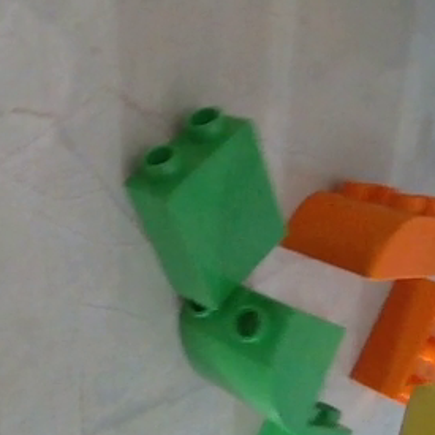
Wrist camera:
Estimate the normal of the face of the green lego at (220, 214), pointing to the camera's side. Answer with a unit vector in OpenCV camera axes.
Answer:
[0.72, 0.26, -0.64]
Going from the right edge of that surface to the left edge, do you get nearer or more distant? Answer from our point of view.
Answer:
nearer
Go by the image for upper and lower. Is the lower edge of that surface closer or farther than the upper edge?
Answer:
farther
